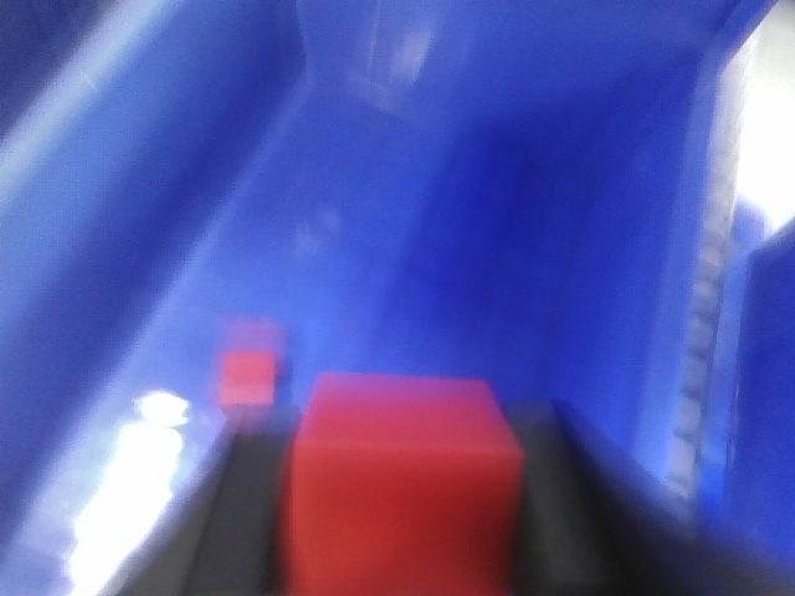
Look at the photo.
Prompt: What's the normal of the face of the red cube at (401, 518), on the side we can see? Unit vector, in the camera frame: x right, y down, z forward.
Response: x=0.06, y=0.18, z=-0.98

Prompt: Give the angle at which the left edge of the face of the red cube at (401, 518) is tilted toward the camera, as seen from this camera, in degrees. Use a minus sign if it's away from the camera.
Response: 5

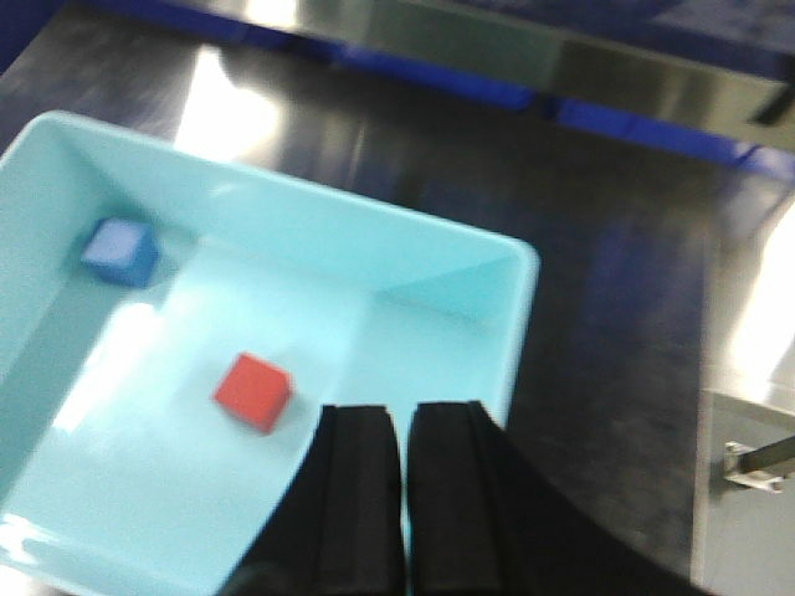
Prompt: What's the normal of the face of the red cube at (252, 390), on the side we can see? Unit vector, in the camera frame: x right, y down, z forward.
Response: x=0.06, y=-0.43, z=-0.90

